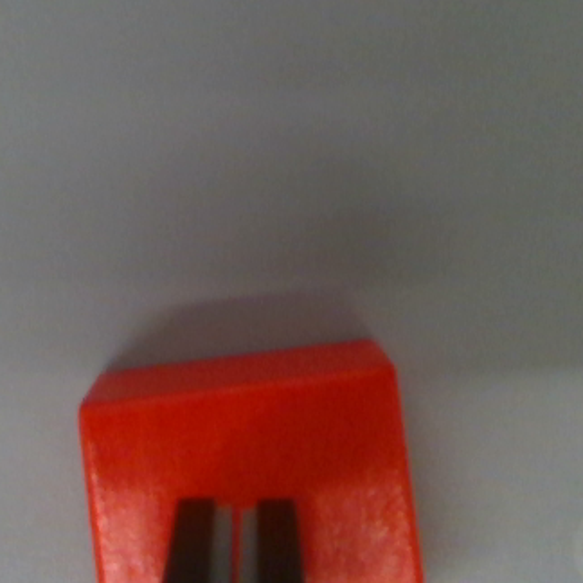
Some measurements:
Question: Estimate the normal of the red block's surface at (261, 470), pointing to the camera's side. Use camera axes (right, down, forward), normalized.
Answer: (0.06, 0.09, -0.99)

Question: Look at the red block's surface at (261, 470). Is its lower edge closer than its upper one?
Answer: nope

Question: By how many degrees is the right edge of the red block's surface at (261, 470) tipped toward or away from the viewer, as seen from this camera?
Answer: 2° away from the viewer

